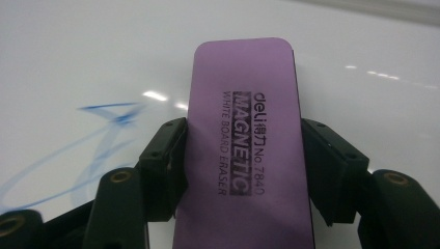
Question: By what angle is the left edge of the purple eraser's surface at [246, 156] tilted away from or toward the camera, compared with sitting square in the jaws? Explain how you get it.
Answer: Normal (right, down, forward): x=-0.12, y=-0.34, z=-0.93
Line between the fingertips: x=1.00, y=0.01, z=0.01
Result: away from the camera by 7°

